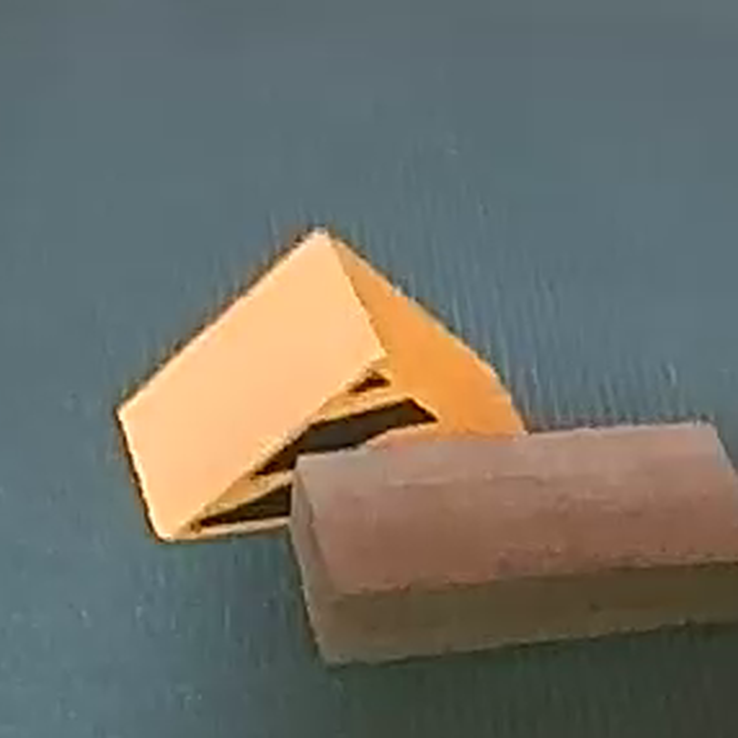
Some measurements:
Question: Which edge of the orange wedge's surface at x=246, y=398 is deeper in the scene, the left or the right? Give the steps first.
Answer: Normal (right, down, forward): (-0.59, -0.46, -0.66)
Result: left

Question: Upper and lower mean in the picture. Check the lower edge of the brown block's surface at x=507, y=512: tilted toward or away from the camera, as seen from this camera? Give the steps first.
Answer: Normal (right, down, forward): (0.08, -0.71, -0.70)
Result: toward

